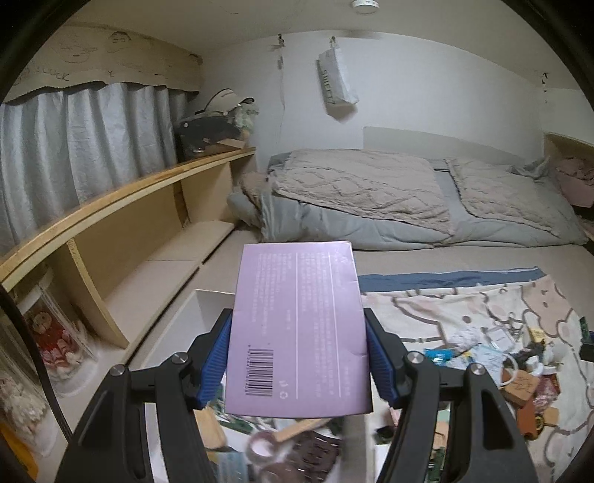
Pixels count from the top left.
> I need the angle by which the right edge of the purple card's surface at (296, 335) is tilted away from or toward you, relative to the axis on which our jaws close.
Toward by 3 deg.
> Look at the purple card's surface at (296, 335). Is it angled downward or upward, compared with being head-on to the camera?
Up.
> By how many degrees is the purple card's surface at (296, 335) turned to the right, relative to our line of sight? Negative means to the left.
-2
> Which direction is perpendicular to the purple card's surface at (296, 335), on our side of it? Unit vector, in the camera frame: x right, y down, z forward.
(-0.03, -0.66, -0.75)
